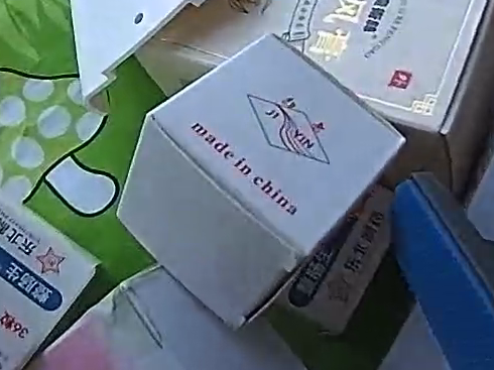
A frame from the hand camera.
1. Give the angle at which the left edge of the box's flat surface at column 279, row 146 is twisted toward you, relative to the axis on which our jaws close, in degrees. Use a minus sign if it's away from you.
10
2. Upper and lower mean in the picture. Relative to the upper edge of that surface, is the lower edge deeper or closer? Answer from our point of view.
Closer
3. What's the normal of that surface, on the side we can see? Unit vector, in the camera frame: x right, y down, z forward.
[0.28, -0.53, -0.80]
